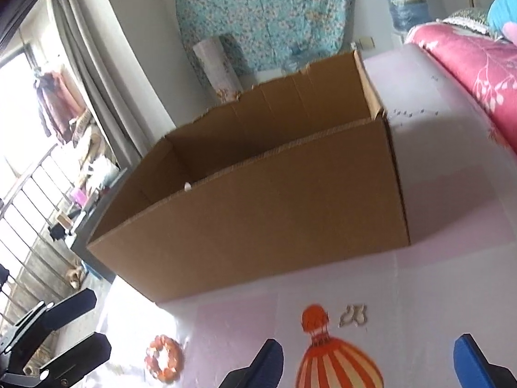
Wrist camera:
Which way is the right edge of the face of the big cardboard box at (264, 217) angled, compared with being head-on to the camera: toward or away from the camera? Toward the camera.
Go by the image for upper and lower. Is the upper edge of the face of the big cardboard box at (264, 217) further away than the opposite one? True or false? False.
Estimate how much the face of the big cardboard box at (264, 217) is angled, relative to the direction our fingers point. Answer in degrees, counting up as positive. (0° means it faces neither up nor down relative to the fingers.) -42
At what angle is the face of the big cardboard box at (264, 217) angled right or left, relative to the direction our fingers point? 7° right.
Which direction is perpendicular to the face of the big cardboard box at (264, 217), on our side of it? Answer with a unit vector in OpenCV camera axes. x=-0.16, y=0.66, z=-0.74
